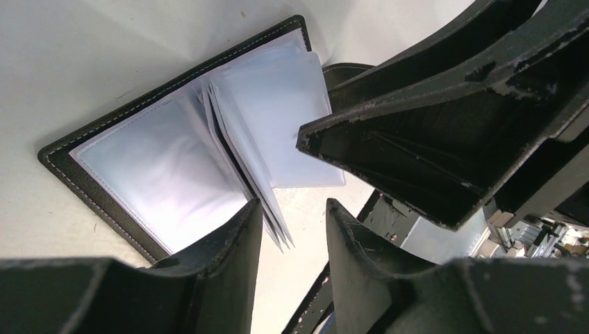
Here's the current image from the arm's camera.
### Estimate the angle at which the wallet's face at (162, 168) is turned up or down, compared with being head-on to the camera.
24 degrees down.

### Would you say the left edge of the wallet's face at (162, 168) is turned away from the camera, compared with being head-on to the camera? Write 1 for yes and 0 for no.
0

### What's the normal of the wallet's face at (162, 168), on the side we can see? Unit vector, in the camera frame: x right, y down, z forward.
(0.60, 0.40, -0.70)

